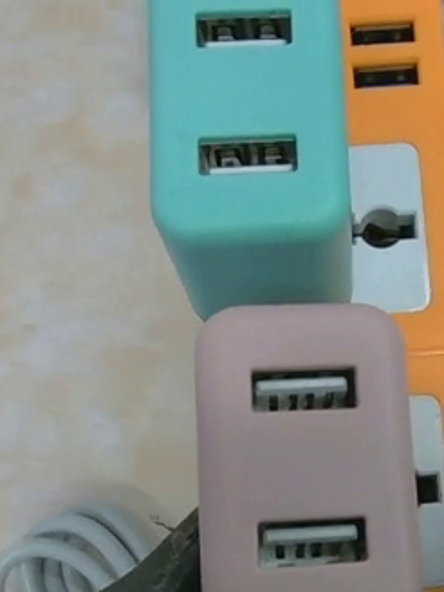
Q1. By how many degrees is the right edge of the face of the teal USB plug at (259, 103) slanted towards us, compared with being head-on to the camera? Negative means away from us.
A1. 3

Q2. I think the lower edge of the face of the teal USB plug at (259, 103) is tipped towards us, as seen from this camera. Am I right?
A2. yes

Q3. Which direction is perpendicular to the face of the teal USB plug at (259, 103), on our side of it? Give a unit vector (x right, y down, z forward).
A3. x=-0.10, y=-0.31, z=-0.95

